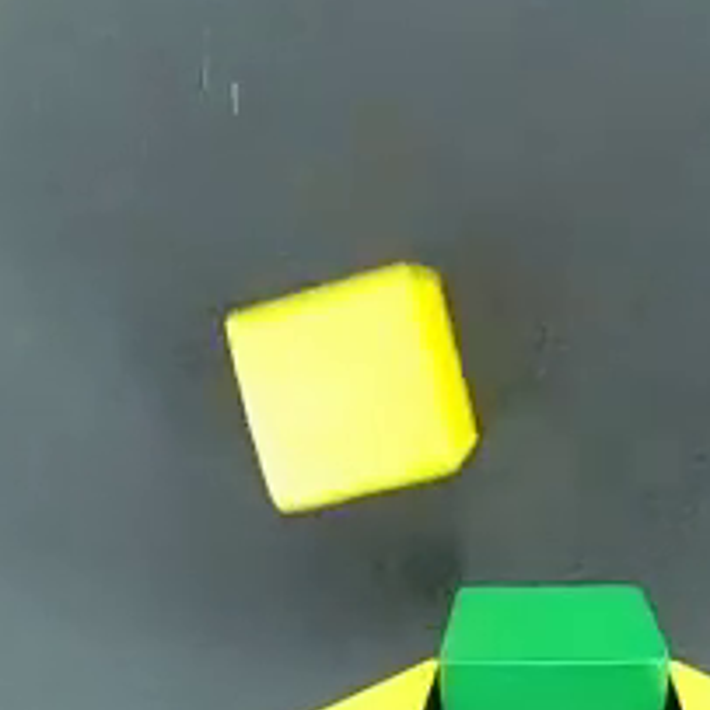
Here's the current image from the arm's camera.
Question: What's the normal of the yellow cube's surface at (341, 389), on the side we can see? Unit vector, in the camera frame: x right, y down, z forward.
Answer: [-0.24, 0.03, -0.97]

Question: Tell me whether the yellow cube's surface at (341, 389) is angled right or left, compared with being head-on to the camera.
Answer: Left

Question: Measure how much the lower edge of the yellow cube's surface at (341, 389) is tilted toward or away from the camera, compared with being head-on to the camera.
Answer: Away from the camera by 5°

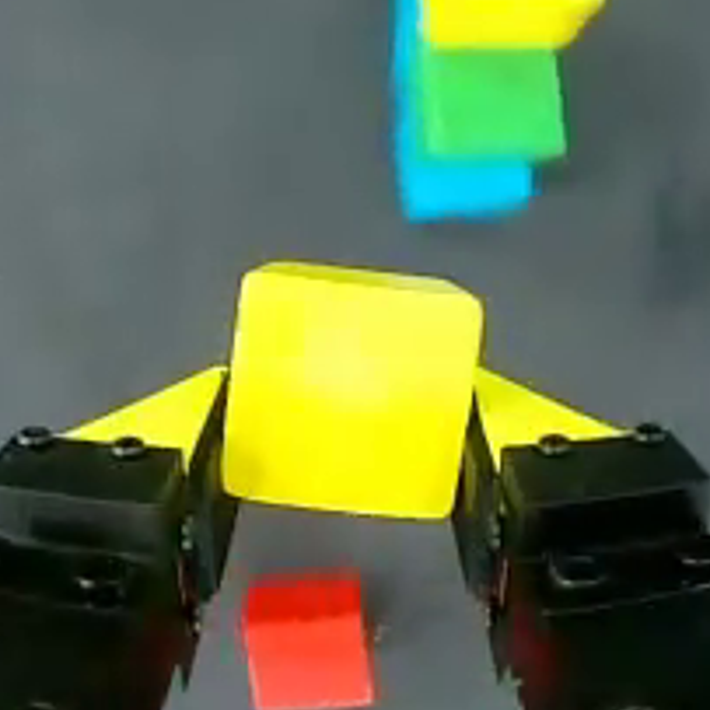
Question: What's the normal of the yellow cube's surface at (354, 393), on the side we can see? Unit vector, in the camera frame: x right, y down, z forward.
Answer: [0.01, 0.25, -0.97]

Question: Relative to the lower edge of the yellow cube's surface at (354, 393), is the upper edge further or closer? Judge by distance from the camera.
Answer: Closer

